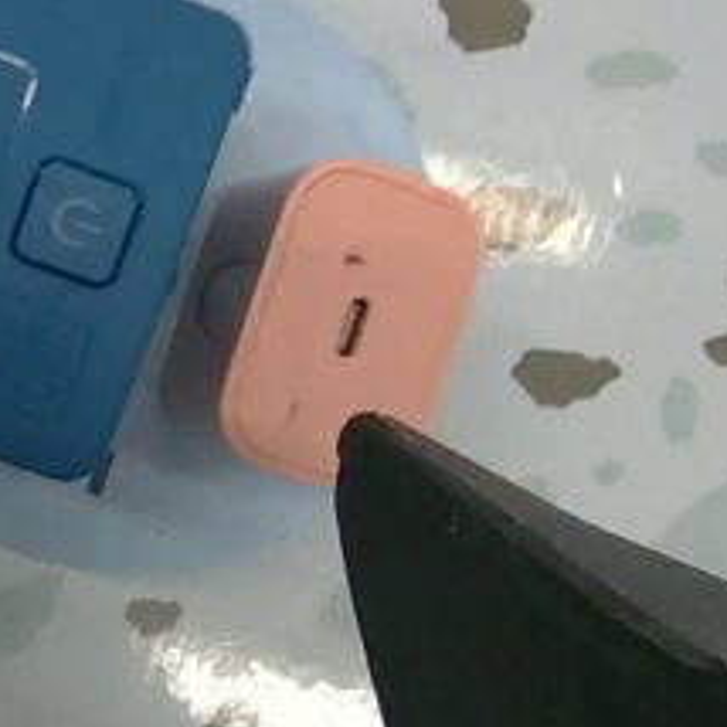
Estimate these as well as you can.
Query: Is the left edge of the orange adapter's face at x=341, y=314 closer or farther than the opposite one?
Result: closer
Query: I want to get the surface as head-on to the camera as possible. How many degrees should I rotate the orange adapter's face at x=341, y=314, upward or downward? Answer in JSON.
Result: {"turn": "up", "degrees": 2}
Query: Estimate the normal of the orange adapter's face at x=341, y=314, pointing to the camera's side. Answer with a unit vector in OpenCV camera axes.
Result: (0.30, 0.07, -0.95)
